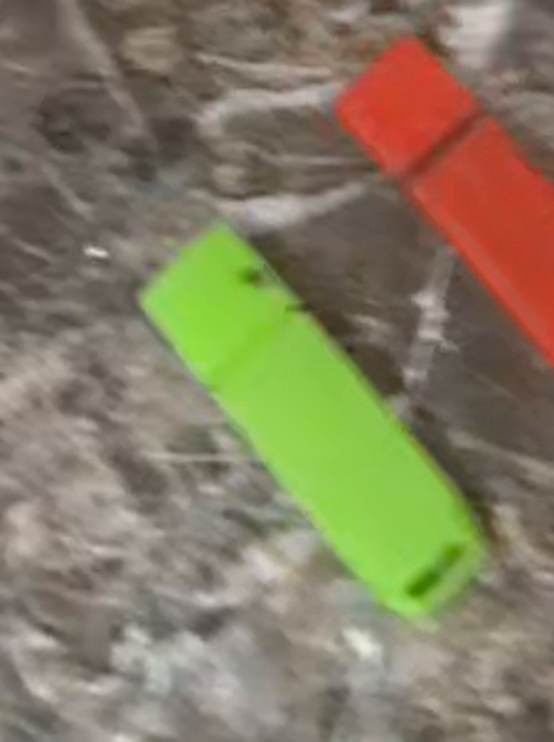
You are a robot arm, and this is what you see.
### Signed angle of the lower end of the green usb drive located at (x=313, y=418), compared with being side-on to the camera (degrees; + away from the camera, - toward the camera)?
-5

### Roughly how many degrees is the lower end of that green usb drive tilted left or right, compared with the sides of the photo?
right by 38 degrees

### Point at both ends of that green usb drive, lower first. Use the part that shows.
(x=453, y=598) and (x=183, y=250)

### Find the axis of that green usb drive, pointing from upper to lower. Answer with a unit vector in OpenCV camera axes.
x=0.64, y=0.76, z=-0.12

